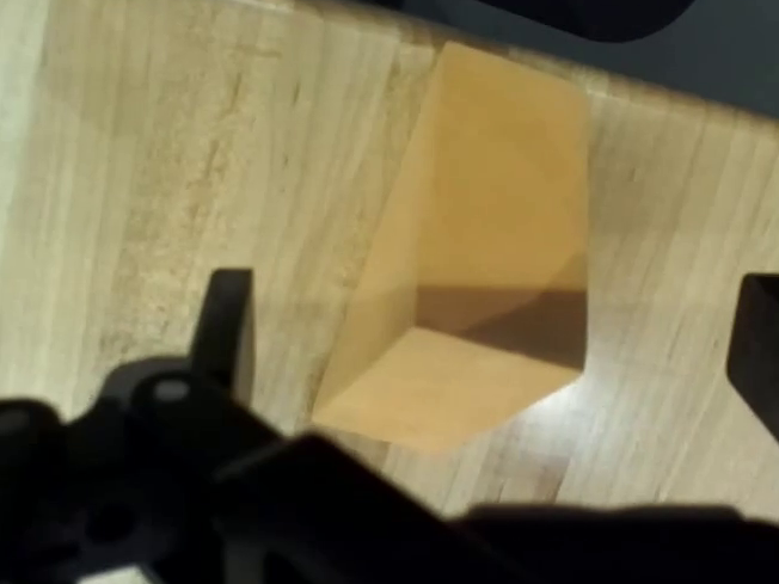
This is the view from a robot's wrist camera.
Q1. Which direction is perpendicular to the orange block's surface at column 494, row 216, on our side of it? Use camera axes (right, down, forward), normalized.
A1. x=0.30, y=-0.38, z=-0.87

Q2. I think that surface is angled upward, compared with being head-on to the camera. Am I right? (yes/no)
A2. yes

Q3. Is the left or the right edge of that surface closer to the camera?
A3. left

